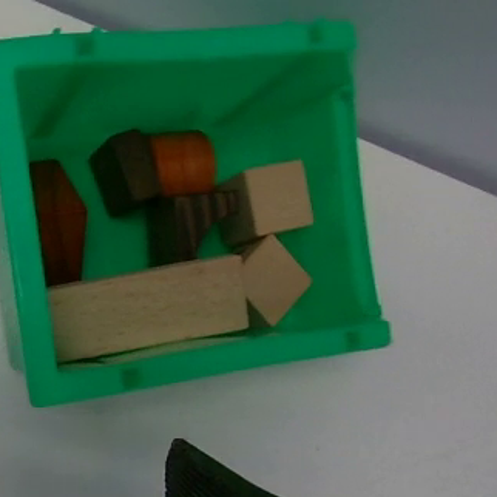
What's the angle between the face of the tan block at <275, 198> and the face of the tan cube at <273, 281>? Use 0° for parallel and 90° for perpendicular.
3 degrees
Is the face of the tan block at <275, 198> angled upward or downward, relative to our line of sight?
up
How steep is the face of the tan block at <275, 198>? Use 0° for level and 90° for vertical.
2 degrees
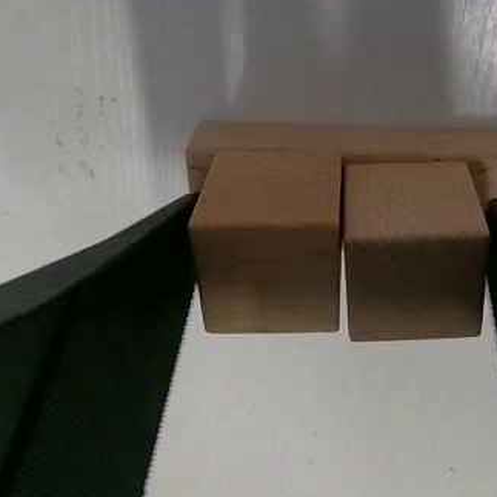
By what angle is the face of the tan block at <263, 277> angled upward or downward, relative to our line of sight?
38 degrees down
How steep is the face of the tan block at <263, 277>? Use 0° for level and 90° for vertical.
4 degrees
